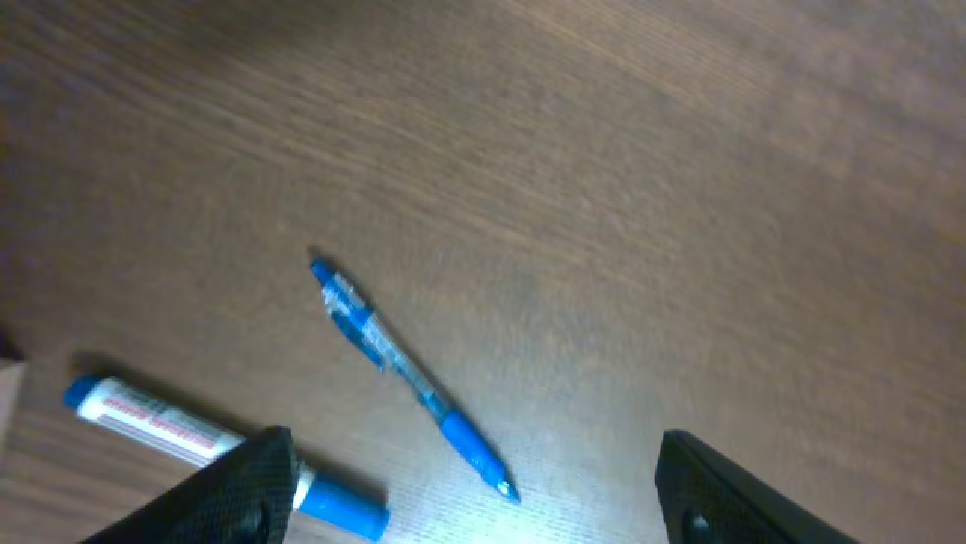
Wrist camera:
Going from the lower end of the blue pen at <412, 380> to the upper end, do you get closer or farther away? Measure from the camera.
closer
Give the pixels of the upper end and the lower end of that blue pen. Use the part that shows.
<309, 265> and <521, 499>
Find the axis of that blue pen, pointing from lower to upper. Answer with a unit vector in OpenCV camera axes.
x=-0.65, y=-0.75, z=-0.11
